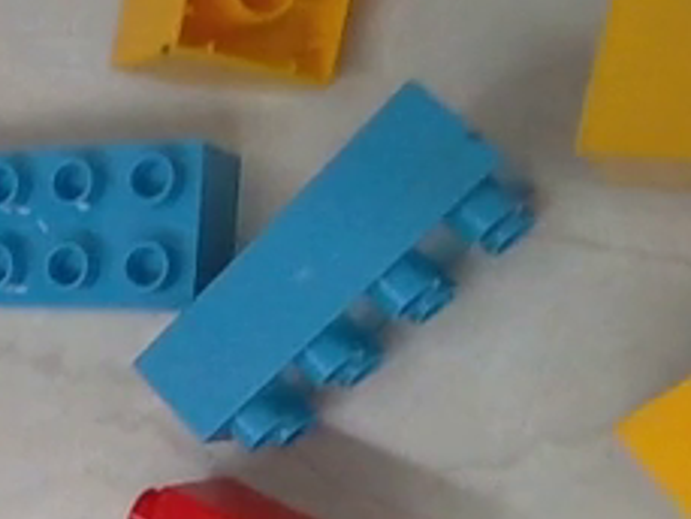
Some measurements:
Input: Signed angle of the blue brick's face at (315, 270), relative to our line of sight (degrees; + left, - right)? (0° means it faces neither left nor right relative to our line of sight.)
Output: 16
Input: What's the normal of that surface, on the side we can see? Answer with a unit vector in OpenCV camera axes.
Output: [-0.26, -0.10, -0.96]
